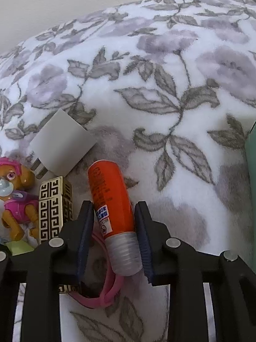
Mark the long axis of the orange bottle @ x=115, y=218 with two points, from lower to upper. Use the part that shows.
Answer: x=128, y=276 and x=102, y=159
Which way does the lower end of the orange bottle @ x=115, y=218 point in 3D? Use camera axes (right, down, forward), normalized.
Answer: [0.24, 0.89, -0.38]
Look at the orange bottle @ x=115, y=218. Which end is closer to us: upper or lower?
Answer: Lower
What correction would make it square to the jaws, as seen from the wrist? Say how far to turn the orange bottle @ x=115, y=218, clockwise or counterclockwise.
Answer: Turn it 16° clockwise
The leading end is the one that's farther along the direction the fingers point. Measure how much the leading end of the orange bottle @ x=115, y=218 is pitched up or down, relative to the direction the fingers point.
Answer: 46° up
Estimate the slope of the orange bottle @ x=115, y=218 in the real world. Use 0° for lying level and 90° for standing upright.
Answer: 1°
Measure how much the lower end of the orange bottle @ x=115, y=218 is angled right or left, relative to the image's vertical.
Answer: 13° right
